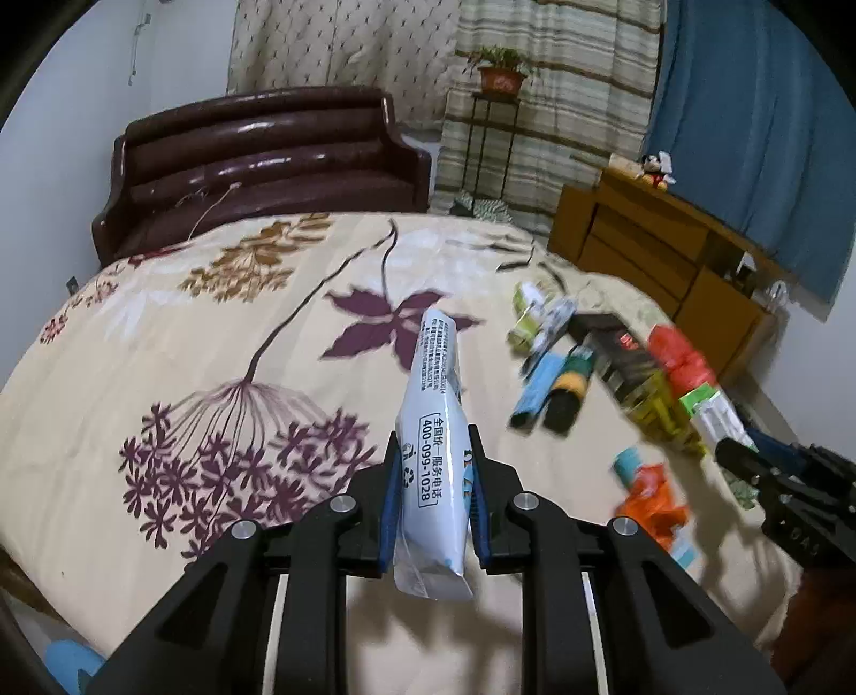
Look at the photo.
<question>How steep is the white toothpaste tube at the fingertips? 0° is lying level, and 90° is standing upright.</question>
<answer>1°.</answer>
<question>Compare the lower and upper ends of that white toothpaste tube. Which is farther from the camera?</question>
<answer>The upper end.</answer>
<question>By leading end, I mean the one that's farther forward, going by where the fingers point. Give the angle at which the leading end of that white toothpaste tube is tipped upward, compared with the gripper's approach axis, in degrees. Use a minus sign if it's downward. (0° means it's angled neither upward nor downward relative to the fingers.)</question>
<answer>28</answer>
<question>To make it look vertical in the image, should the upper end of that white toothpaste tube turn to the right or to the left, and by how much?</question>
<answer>Turn it to the left by 2°.</answer>
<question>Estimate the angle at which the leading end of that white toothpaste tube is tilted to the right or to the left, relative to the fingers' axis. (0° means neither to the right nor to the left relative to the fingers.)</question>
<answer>To the right by 2°.</answer>
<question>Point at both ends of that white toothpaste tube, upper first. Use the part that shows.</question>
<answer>(437, 305) and (426, 600)</answer>
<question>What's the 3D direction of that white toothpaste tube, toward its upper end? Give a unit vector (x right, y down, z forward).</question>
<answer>[0.04, -0.66, 0.75]</answer>
